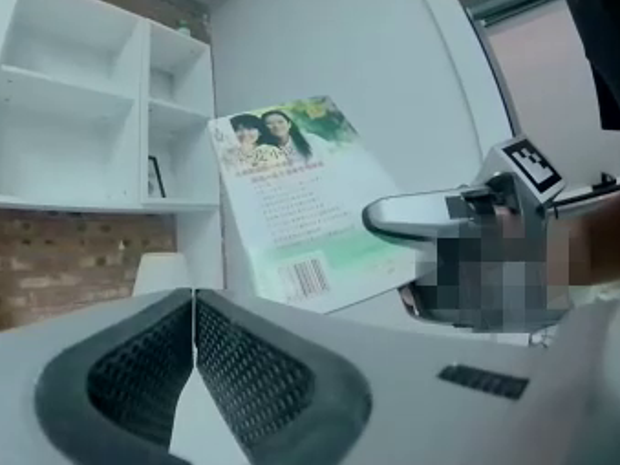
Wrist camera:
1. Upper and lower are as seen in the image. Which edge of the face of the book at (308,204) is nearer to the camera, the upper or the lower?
The lower edge
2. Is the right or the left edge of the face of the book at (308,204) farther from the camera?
The right edge
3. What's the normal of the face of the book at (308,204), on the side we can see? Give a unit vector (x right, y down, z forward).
(0.25, -0.30, -0.92)
